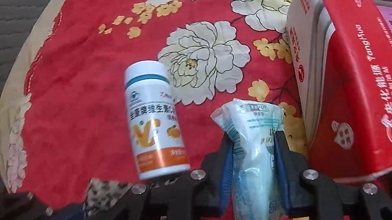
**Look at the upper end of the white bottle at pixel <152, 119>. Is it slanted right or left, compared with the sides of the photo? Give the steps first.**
Ends: upper <144, 60>; lower <165, 176>
Result: Left

